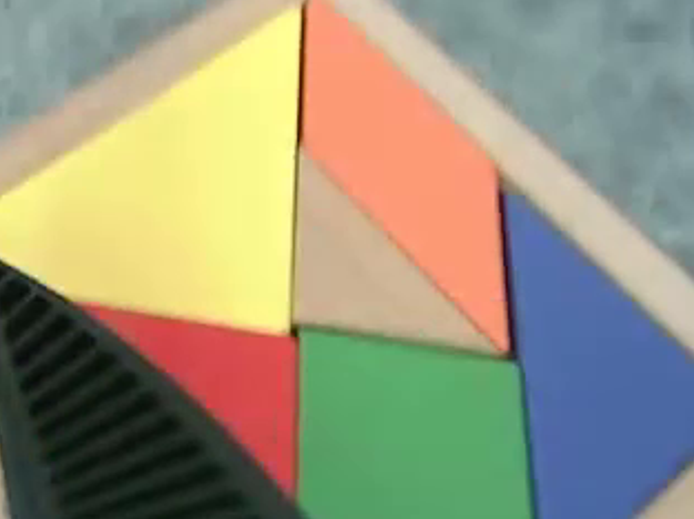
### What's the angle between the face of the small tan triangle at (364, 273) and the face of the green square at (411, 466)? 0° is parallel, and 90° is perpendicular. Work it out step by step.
Normal (right, down, forward): [0.35, -0.32, -0.88]
Other normal: [0.32, -0.33, -0.89]
Result: 2 degrees

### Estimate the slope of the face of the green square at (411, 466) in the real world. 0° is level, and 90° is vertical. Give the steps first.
Normal (right, down, forward): [0.32, -0.33, -0.89]
Up: [0.32, -0.36, -0.87]
Result: 2 degrees

